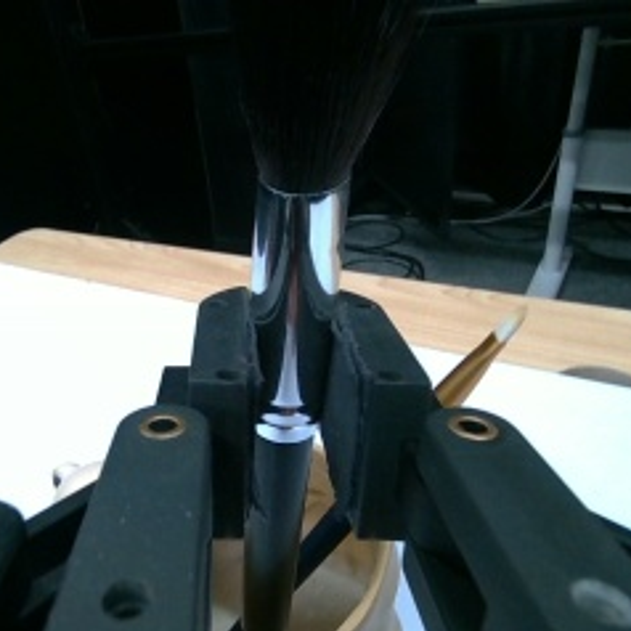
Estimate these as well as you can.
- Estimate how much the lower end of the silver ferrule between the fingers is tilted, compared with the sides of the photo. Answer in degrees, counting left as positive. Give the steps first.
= Ends: lower (x=290, y=436); upper (x=298, y=183)
Result: 2
